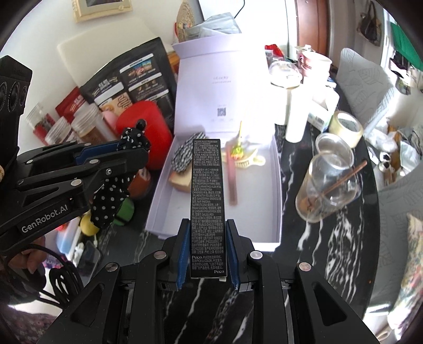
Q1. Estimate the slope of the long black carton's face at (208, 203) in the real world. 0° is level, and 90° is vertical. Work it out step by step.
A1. Normal (right, down, forward): [0.05, -0.48, -0.88]
Up: [-0.18, -0.54, -0.82]
Result: 15 degrees

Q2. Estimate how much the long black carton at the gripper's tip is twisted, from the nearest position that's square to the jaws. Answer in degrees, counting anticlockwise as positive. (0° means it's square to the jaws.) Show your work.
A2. Ends: upper (206, 139); lower (207, 280)
Axis, lower to upper (right, down, forward): [-0.02, -0.88, 0.47]
Fingers: [-0.02, -0.20, 0.98]
Result: 1

